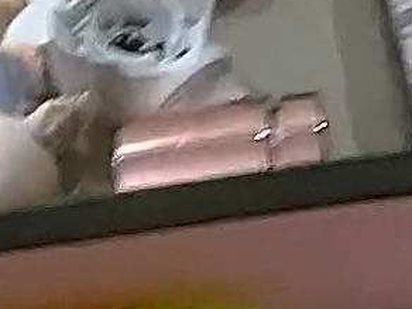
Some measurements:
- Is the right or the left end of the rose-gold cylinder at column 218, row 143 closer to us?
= Right.
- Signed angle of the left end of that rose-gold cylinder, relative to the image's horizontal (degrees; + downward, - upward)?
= 8
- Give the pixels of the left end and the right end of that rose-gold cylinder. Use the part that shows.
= column 109, row 159 and column 327, row 127
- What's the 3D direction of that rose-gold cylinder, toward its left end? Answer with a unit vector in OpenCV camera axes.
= [-0.98, 0.14, 0.16]
